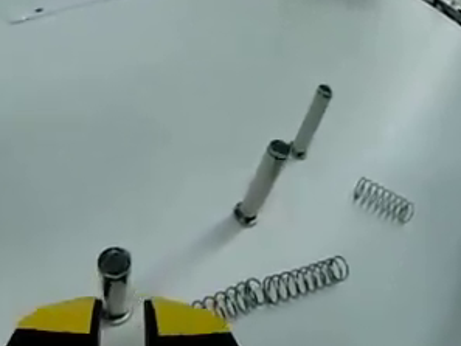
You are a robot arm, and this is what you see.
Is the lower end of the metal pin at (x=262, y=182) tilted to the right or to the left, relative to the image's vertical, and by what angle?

to the left by 27°

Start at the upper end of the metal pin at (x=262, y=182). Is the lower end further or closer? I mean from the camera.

further

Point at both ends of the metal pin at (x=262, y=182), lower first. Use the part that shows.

(x=240, y=223) and (x=282, y=141)

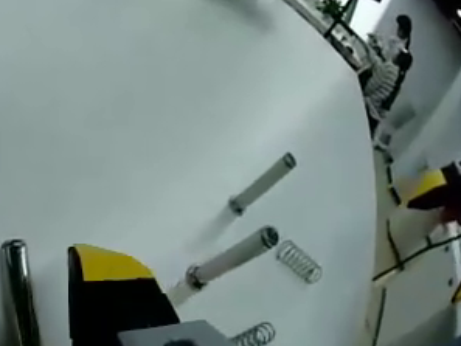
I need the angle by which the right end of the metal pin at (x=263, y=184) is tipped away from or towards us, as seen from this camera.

towards us by 29°

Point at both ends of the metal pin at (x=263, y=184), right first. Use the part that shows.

(x=293, y=157) and (x=231, y=210)

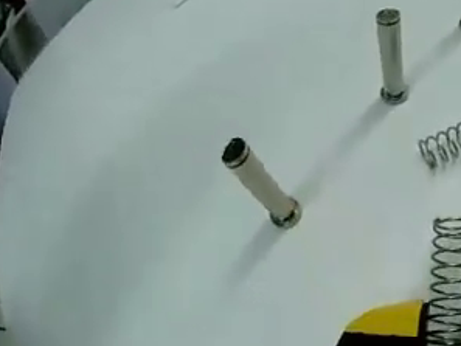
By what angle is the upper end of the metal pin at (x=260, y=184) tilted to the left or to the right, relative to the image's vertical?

to the left by 40°

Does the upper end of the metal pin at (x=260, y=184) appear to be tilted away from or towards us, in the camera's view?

towards us

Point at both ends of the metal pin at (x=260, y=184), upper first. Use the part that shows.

(x=227, y=142) and (x=295, y=224)

